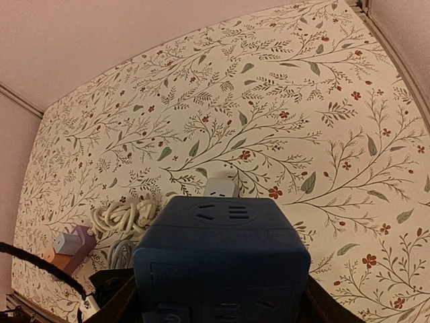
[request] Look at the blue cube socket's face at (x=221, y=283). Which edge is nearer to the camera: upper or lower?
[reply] Upper
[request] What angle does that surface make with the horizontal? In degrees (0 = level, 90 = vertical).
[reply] 34 degrees
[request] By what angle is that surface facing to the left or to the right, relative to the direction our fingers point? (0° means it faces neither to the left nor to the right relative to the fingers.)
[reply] 1 degree left
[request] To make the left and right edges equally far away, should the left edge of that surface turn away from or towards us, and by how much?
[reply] 0 degrees
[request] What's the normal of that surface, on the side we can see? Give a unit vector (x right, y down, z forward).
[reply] x=-0.03, y=0.07, z=-1.00
